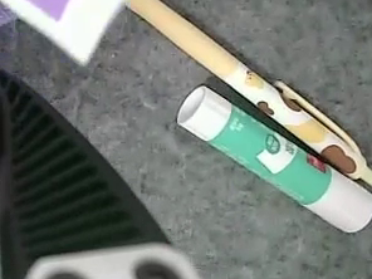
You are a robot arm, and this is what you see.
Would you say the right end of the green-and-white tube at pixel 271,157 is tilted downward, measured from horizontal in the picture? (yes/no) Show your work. Ends: right 370,221; left 183,102
Result: yes
